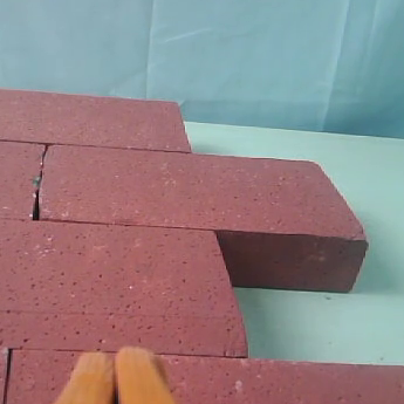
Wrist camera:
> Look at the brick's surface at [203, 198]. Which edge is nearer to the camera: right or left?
Left.
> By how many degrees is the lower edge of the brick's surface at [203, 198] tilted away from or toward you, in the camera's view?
60° toward.
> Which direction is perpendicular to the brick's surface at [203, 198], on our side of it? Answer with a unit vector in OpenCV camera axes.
x=0.16, y=-0.85, z=-0.50
